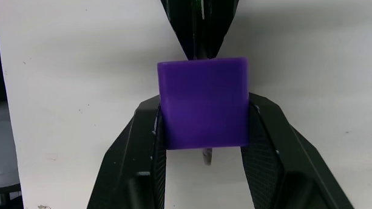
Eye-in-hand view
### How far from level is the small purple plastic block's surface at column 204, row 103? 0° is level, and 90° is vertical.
4 degrees

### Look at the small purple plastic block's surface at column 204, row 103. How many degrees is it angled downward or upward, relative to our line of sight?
12 degrees down

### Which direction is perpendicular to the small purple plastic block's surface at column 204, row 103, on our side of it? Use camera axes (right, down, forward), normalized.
[-0.01, 0.21, -0.98]

